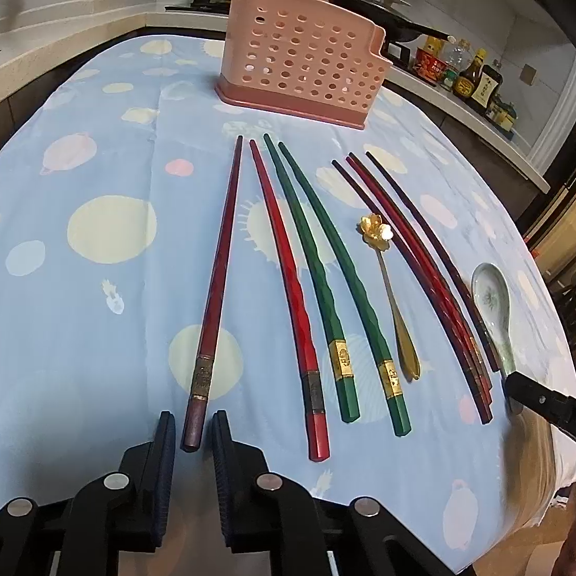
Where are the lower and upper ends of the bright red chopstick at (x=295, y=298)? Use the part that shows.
(x=320, y=461) and (x=251, y=140)
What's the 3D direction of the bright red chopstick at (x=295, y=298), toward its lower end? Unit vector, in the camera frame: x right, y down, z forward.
(0.17, 0.82, -0.55)
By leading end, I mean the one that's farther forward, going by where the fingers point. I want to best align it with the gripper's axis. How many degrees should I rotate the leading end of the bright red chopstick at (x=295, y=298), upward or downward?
turn it 48 deg down
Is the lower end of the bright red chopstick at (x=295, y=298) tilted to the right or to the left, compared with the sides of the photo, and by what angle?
12 deg right
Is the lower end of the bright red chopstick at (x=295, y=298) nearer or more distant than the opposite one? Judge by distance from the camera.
nearer
